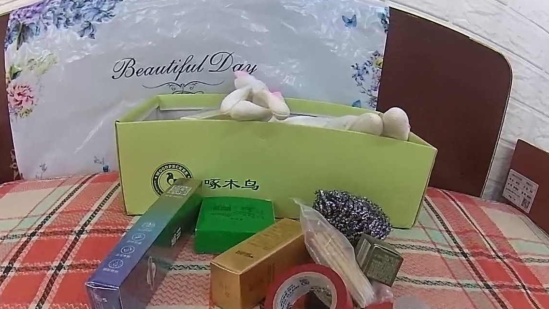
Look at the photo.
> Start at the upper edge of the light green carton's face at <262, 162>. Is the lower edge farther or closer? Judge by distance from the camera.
farther
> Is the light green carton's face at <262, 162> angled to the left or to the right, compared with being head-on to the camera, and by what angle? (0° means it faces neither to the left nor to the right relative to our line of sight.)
right by 2°
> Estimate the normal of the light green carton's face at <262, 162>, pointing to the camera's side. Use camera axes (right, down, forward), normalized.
[0.07, 0.33, -0.94]
